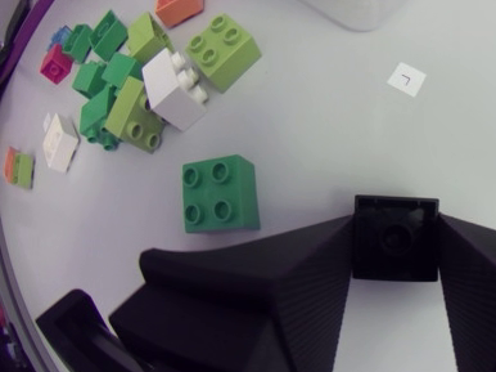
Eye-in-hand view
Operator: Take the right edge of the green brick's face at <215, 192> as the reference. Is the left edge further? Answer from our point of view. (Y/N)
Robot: Y
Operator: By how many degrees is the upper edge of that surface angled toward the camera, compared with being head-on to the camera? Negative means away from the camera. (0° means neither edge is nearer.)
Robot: -10
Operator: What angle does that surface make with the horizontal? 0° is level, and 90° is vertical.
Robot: 0°
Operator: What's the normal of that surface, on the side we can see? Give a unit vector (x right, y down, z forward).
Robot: [-0.41, -0.16, -0.90]
